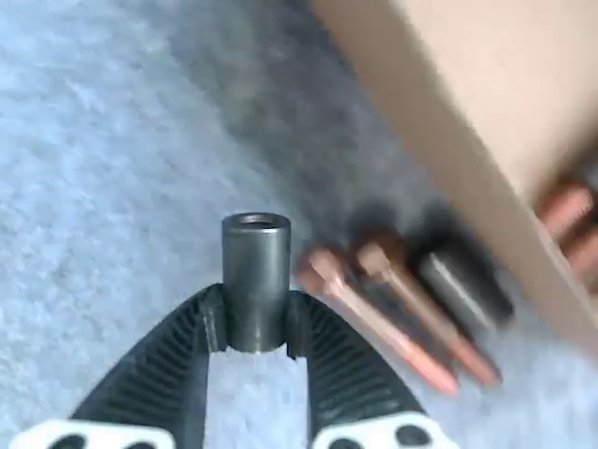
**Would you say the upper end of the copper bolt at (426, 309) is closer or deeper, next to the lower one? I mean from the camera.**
Closer.

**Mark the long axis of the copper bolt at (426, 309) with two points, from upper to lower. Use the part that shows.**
(367, 242) and (494, 386)

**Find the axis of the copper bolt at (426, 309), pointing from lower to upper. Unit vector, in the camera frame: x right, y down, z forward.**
(-0.66, -0.71, -0.25)

